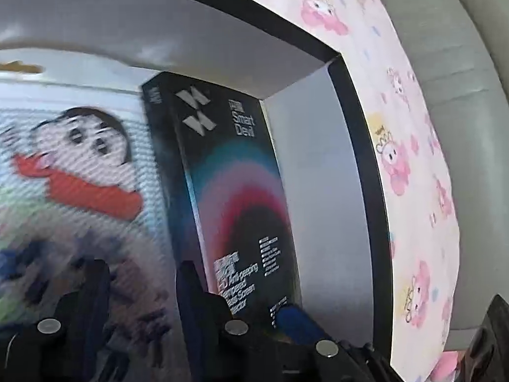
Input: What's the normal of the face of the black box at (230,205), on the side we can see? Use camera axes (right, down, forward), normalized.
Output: x=0.80, y=-0.21, z=-0.56
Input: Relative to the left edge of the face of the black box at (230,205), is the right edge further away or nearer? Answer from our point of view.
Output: Further away
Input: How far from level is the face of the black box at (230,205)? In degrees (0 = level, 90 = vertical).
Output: 8 deg
